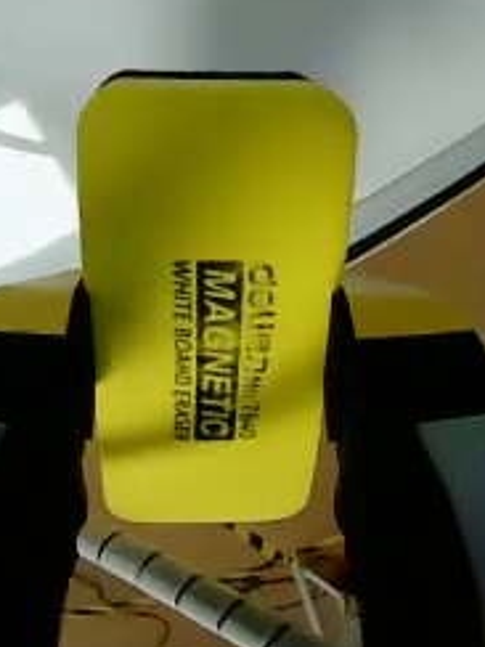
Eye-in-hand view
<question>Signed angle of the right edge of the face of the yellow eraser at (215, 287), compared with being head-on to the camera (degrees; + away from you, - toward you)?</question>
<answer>2</answer>
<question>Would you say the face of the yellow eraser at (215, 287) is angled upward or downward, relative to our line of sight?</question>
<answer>Downward.</answer>
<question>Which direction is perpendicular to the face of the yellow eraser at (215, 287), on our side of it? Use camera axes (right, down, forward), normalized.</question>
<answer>(0.07, 0.47, -0.88)</answer>
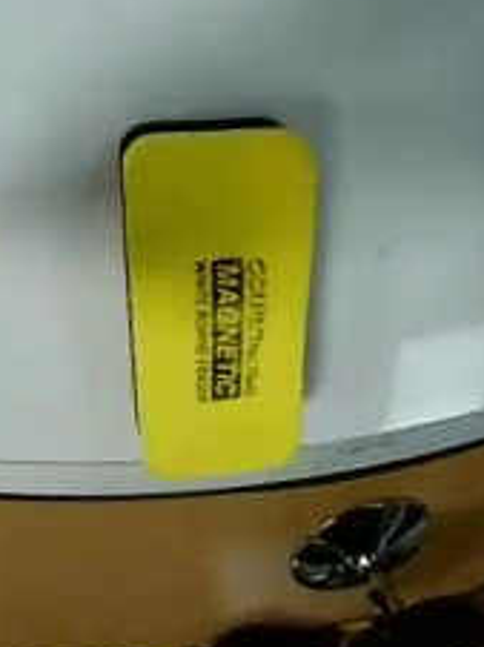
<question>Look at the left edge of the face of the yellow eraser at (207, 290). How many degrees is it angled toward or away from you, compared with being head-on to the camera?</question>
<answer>Toward me by 7°.</answer>
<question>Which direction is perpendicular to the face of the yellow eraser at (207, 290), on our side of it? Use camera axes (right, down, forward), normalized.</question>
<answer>(0.16, 0.46, -0.87)</answer>
